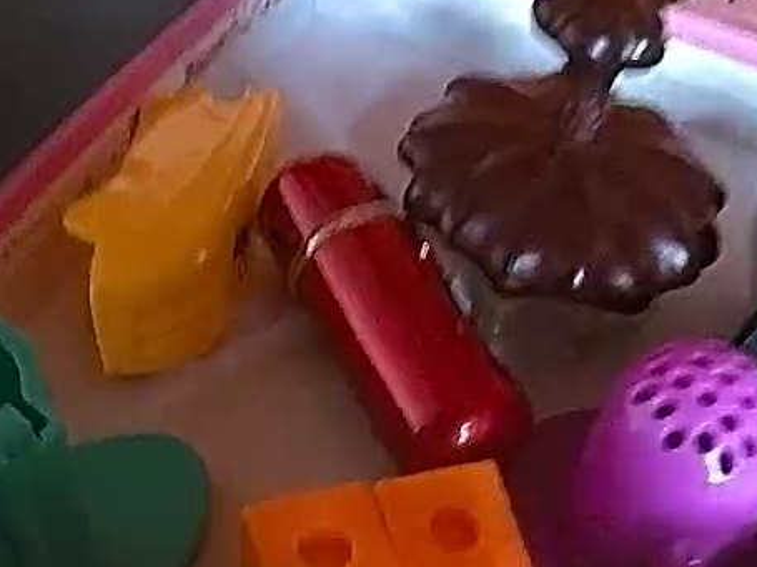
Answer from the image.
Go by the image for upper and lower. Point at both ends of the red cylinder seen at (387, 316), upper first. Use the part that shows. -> (285, 164) and (487, 468)
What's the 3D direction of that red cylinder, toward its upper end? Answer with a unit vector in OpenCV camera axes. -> (-0.47, -0.70, 0.54)
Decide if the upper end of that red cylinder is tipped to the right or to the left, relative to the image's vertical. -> left
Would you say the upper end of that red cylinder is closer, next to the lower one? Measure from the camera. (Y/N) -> N
